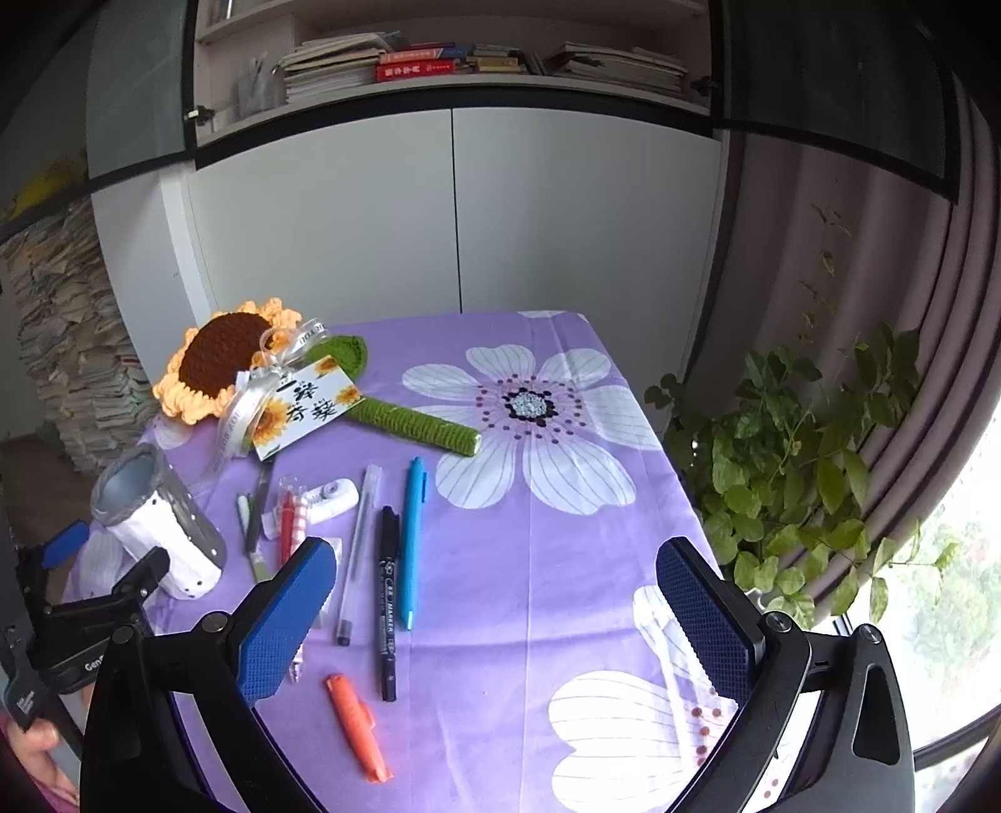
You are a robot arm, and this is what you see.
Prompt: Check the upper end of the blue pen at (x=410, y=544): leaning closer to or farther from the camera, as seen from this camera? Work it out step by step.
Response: Ends: upper (x=418, y=457); lower (x=405, y=630)
Axis, lower to upper (right, down, forward): x=-0.08, y=-0.61, z=0.79
Result: farther from the camera

